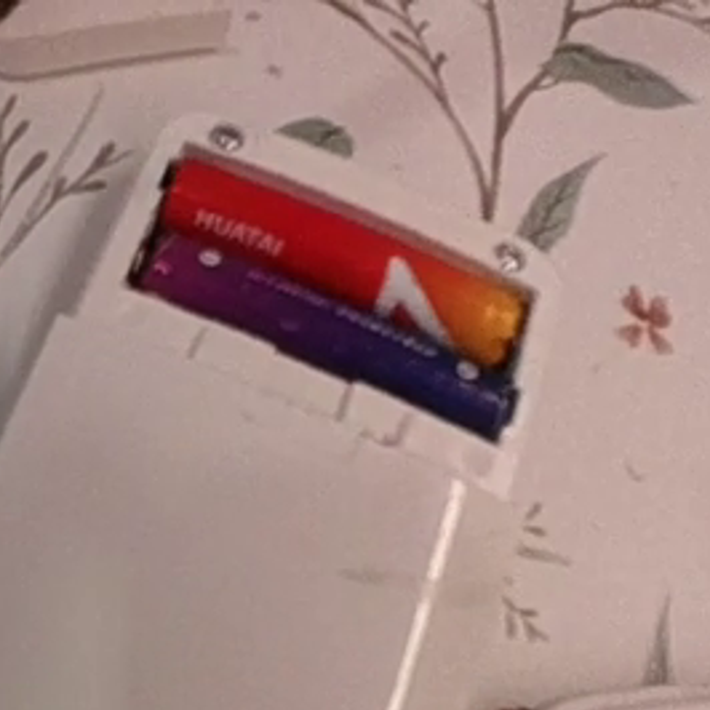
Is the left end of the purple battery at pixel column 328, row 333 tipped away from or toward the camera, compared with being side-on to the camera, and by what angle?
6 degrees toward the camera
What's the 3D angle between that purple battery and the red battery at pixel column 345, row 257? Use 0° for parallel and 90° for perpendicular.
2 degrees
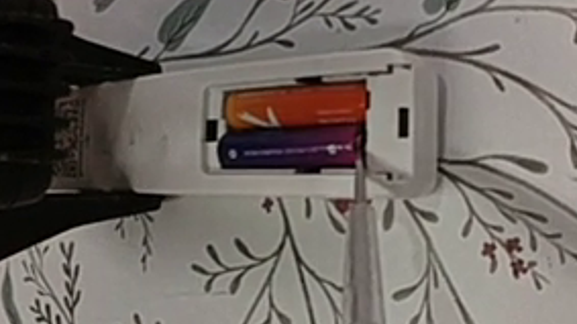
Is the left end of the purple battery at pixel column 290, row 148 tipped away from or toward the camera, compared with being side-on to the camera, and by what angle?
34 degrees away from the camera
